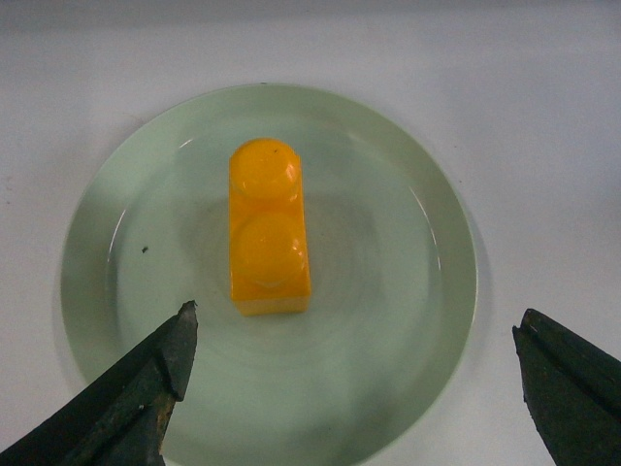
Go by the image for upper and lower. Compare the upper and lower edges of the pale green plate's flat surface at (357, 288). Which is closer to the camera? lower
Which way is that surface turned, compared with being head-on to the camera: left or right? right
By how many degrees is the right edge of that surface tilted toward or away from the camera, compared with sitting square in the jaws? away by 7°
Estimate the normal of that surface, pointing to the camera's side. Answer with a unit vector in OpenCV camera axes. x=0.09, y=-0.37, z=-0.93
